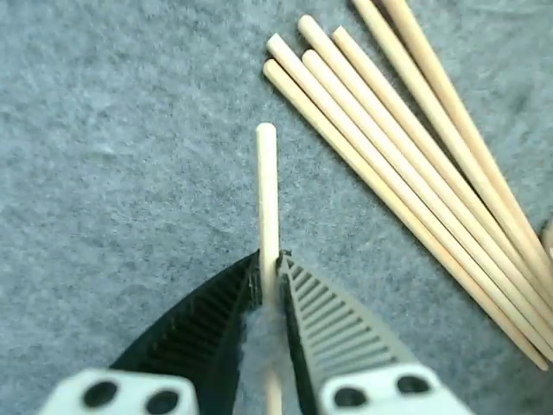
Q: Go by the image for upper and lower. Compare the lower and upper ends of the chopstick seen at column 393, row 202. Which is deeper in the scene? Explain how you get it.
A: Ends: upper column 266, row 63; lower column 546, row 369
Axis, lower to upper (right, down, forward): [-0.70, -0.67, -0.27]
Result: lower
